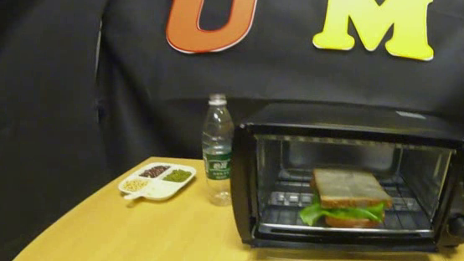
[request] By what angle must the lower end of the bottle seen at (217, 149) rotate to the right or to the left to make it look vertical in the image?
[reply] 0°
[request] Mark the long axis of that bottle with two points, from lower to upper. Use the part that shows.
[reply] (220, 205) and (219, 94)
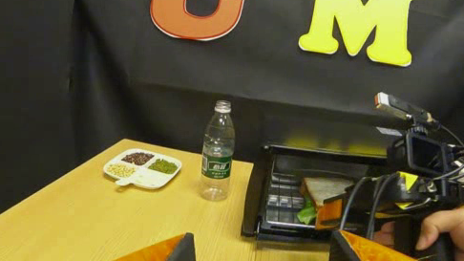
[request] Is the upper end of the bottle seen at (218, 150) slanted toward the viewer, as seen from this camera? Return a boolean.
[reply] true
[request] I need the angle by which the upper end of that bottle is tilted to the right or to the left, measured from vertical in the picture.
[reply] 6° to the right
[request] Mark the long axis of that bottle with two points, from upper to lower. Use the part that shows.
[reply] (224, 100) and (213, 200)
